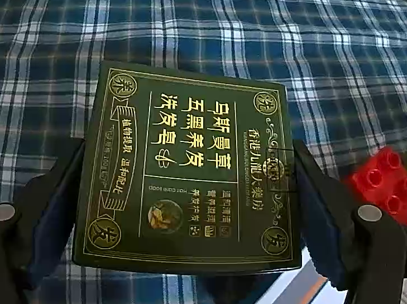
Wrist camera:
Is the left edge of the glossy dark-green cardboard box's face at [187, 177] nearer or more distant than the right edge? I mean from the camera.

nearer

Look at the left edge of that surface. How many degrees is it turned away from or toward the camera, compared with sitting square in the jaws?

toward by 9 degrees

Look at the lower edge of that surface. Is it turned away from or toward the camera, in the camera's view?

toward

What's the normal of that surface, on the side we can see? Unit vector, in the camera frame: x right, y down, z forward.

[0.22, -0.32, -0.92]

